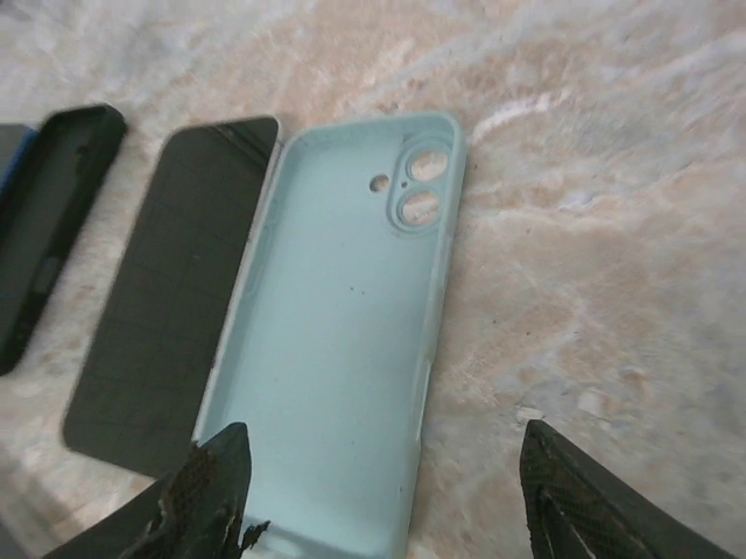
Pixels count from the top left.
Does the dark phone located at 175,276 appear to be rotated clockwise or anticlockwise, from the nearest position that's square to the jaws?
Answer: clockwise
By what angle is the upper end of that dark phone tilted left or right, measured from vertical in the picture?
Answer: 19° right
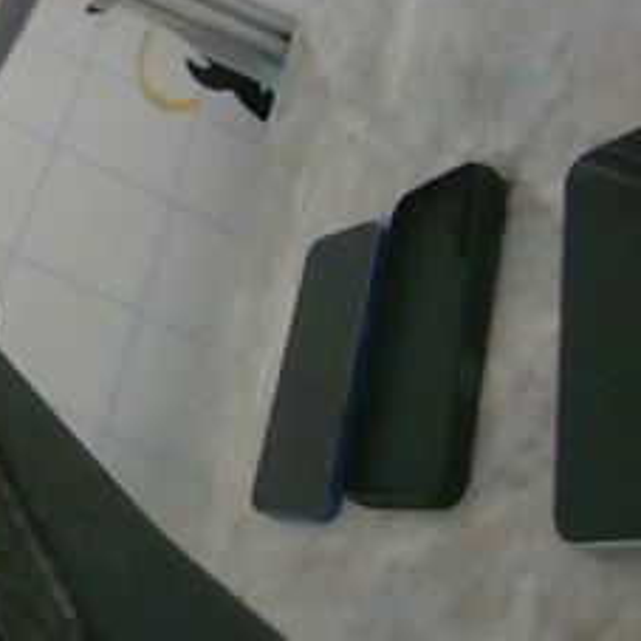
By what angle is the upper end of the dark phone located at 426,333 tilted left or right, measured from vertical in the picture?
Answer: 10° right
